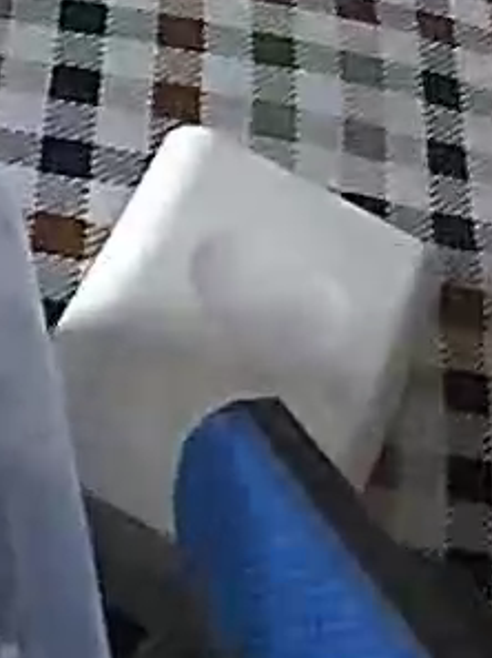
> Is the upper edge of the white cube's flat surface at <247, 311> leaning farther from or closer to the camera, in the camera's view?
Farther
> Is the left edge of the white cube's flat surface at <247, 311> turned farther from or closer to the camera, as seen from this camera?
Closer
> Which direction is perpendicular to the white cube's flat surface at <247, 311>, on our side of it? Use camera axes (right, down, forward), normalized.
x=0.33, y=-0.54, z=-0.77
